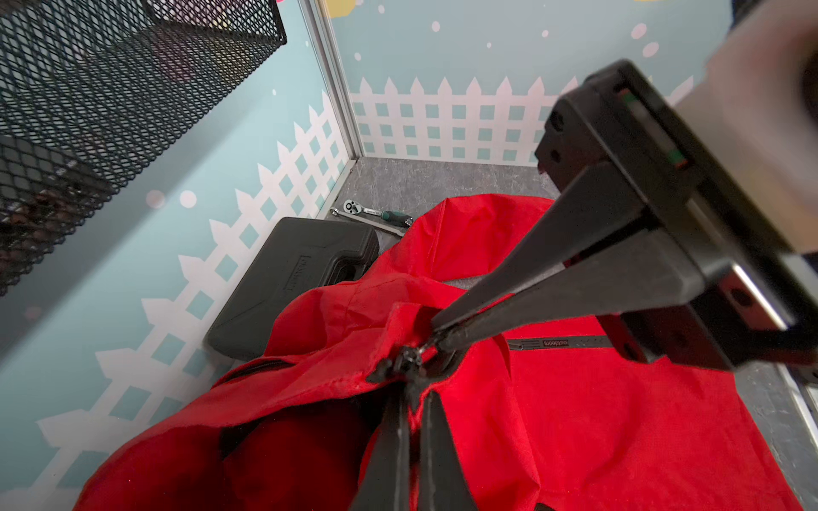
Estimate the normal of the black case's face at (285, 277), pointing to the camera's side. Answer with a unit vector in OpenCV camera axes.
[-0.15, -0.58, -0.80]
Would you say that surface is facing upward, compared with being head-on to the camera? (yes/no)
Yes
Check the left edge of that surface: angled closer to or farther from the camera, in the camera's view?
Farther from the camera
